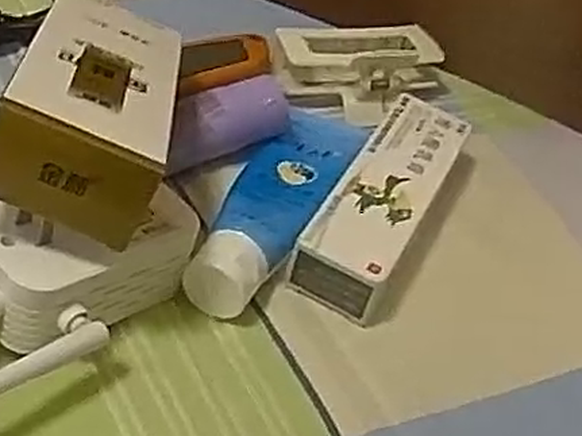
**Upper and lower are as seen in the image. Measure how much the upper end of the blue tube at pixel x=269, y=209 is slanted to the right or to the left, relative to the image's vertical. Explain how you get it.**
Ends: upper x=335, y=109; lower x=202, y=309
Result: 34 deg right.

